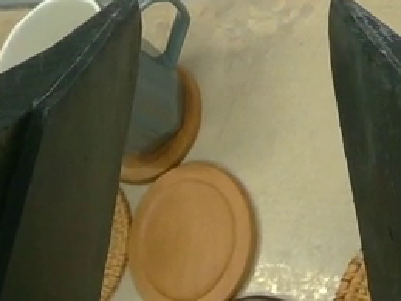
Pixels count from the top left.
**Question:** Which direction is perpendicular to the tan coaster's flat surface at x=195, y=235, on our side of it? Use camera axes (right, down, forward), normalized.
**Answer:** (-0.50, -0.22, -0.84)

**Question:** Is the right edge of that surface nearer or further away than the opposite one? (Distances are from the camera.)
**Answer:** Nearer

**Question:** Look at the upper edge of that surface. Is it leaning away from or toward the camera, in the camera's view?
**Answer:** Away

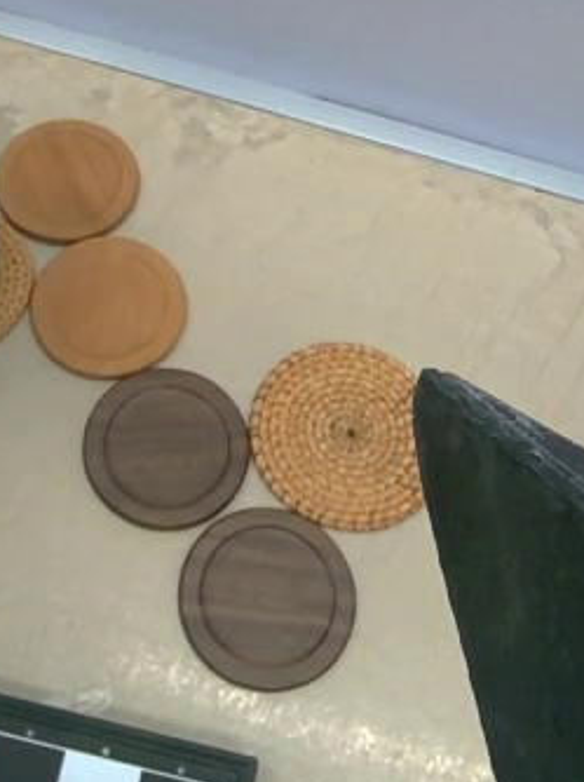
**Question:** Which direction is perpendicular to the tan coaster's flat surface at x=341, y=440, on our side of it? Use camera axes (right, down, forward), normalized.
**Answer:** (0.15, -0.36, -0.92)

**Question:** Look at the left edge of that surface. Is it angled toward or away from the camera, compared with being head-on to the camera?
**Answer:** Toward

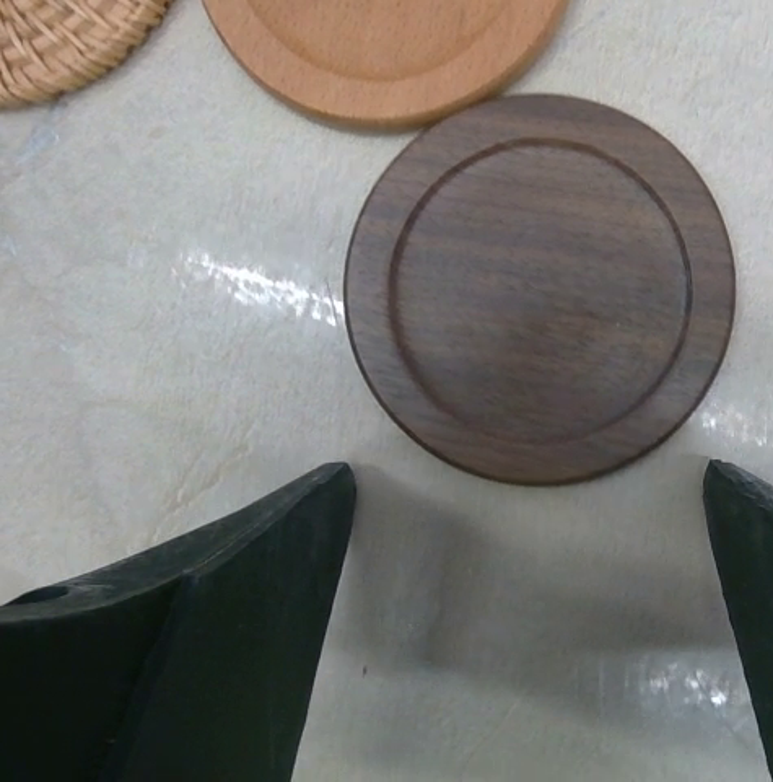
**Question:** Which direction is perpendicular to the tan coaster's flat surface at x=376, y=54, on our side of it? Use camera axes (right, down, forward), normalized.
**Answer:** (-0.25, -0.01, -0.97)

